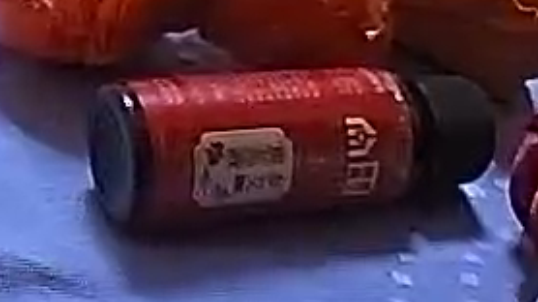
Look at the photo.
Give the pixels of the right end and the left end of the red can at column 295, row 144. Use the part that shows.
column 498, row 127 and column 91, row 165
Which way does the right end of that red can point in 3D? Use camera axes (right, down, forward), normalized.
[0.89, -0.10, 0.45]
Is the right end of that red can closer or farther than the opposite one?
farther
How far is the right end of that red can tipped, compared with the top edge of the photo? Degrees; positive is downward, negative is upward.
-5
